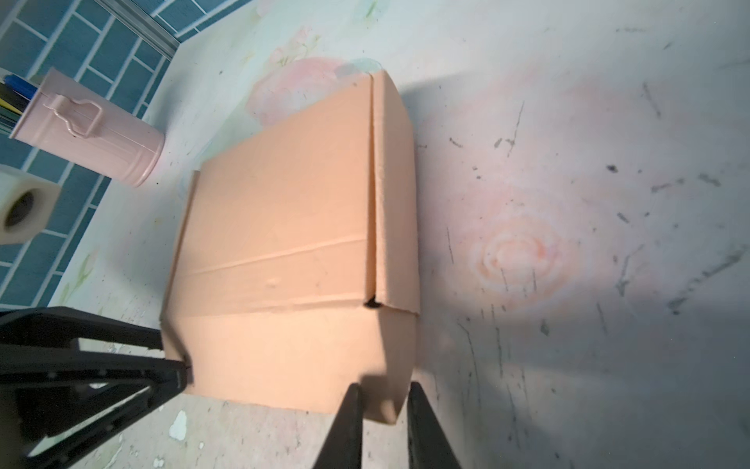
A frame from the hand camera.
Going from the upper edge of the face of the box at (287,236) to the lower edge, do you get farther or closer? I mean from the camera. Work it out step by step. Normal (right, down, forward): (-0.48, -0.32, -0.82)
Result: closer
